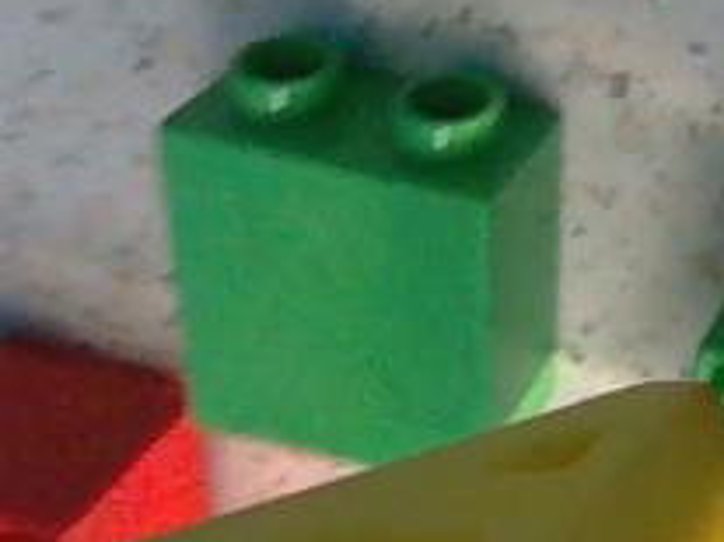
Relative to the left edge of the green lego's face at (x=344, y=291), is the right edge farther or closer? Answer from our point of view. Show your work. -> Normal (right, down, forward): [-0.49, 0.59, -0.64]
Result: closer
